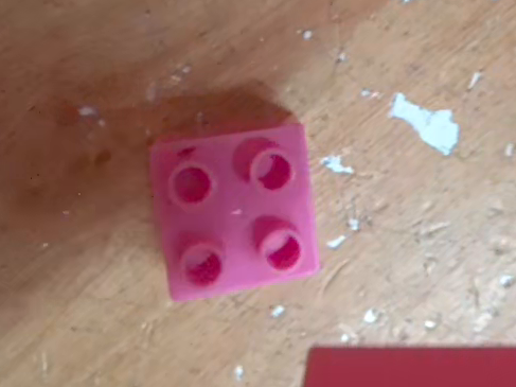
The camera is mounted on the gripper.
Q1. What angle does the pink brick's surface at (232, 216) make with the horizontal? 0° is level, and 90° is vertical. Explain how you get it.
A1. Normal (right, down, forward): x=0.02, y=0.21, z=-0.98
Up: x=0.05, y=0.21, z=-0.98
Result: 2°

